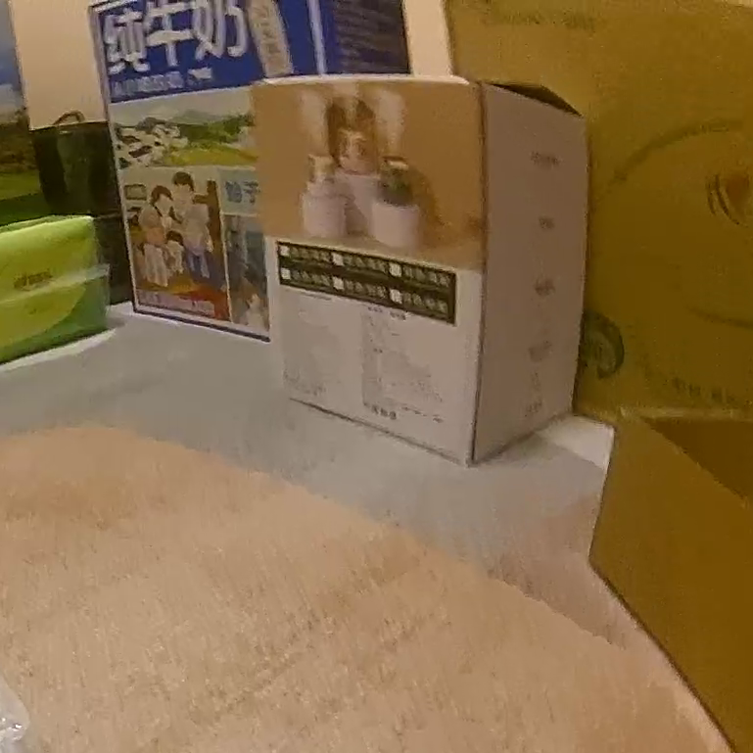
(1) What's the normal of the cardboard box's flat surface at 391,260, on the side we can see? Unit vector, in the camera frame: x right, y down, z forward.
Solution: [-0.58, 0.21, -0.78]
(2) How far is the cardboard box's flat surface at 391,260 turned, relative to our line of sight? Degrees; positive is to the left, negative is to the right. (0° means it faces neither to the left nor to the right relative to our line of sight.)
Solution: 34
